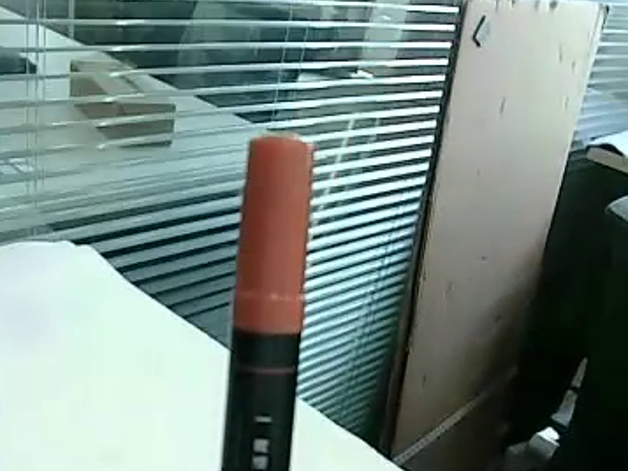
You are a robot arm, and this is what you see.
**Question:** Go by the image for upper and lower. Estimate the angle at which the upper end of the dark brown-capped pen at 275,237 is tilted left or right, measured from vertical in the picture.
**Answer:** Right by 5 degrees.

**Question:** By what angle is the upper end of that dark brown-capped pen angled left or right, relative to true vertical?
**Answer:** Left by 5 degrees.

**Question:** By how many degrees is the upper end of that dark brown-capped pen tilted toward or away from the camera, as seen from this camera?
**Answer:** Away from the camera by 3 degrees.

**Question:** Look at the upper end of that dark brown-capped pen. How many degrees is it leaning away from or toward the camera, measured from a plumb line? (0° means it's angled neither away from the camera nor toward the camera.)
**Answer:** Away from the camera by 27 degrees.

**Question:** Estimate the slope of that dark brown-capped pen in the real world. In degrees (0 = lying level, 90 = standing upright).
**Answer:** 62 degrees.

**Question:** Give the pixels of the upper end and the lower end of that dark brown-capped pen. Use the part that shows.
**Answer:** 285,136 and 266,333

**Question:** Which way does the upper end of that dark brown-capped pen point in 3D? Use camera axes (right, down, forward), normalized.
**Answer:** [0.10, -0.99, 0.05]

